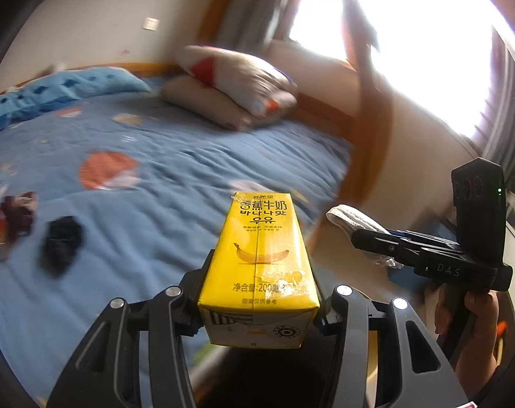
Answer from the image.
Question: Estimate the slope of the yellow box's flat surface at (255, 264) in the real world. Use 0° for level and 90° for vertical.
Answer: 25°

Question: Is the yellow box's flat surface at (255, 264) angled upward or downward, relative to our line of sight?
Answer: up

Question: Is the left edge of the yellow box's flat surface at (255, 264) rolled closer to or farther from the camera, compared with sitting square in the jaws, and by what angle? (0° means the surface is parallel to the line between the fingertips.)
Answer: farther by 2°

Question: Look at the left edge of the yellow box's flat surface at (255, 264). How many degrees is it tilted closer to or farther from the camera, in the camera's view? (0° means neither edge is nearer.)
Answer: farther by 2°

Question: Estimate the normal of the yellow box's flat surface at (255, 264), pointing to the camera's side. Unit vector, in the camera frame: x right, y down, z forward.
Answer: [-0.02, -0.88, -0.48]

